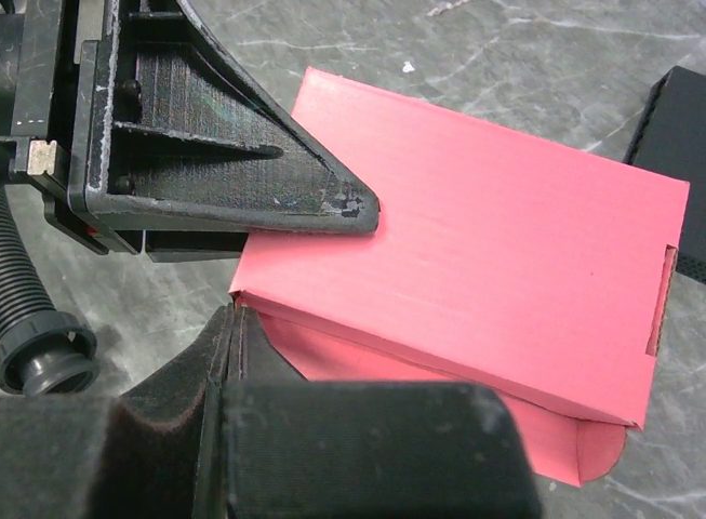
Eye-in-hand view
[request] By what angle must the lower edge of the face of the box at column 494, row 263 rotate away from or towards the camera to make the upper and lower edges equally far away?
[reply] Turn it away from the camera by 11 degrees.
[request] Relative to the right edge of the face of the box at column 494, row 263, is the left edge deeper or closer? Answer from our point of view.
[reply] Closer.
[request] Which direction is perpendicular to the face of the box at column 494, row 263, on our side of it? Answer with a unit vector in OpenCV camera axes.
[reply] x=0.19, y=-0.17, z=-0.97
